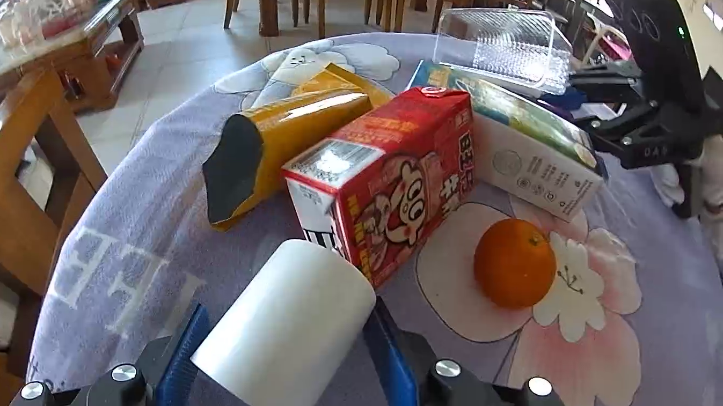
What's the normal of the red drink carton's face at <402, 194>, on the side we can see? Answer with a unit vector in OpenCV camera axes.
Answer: (0.74, 0.26, -0.62)
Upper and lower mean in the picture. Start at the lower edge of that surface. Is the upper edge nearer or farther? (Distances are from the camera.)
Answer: nearer
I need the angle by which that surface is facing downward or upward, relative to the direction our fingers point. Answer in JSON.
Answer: {"direction": "down", "degrees": 7}
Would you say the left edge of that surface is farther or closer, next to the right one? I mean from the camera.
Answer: closer
